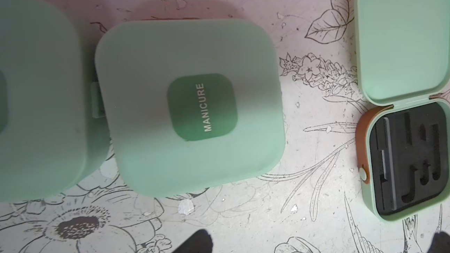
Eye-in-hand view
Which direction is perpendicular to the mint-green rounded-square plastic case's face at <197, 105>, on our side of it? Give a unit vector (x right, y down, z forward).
(-0.05, 0.16, -0.99)
